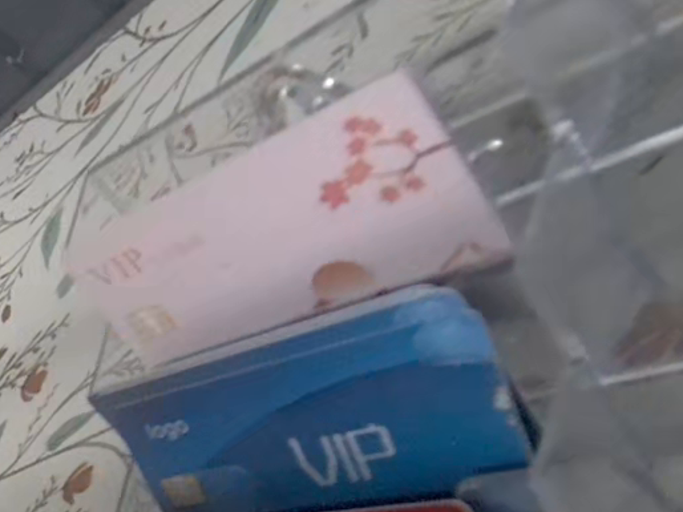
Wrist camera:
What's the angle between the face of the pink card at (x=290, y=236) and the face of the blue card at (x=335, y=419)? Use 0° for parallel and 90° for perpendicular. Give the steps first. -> Normal (right, down, forward): (-0.33, 0.66, -0.68)
Other normal: (-0.44, 0.49, -0.76)
Result: 12 degrees
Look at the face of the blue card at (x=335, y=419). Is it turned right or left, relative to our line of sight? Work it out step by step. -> Normal (right, down, forward): (-0.44, 0.49, -0.76)
Result: Left
